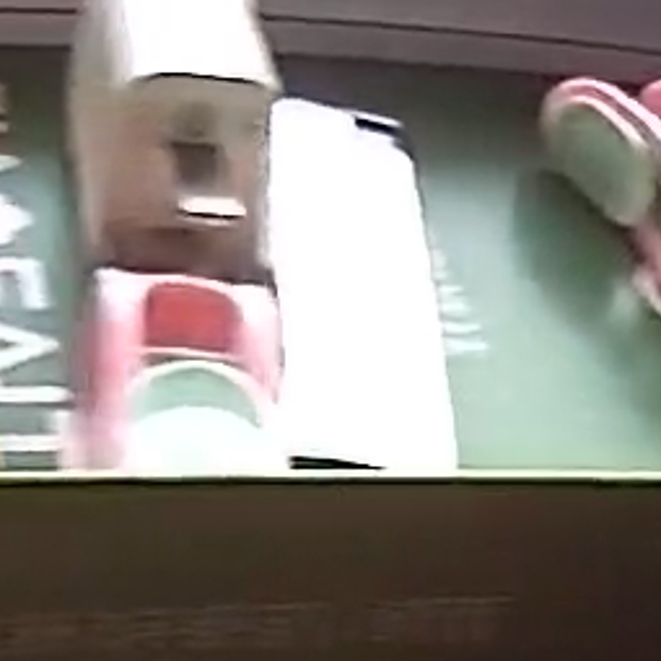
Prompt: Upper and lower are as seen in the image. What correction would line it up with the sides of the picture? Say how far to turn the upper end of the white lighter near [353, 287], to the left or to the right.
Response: turn it to the right by 8 degrees

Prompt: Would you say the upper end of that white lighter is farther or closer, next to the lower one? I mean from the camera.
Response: farther

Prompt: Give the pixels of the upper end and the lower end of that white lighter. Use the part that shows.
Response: [324, 96] and [380, 479]

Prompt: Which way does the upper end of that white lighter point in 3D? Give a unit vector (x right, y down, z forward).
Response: x=-0.07, y=-0.62, z=0.78

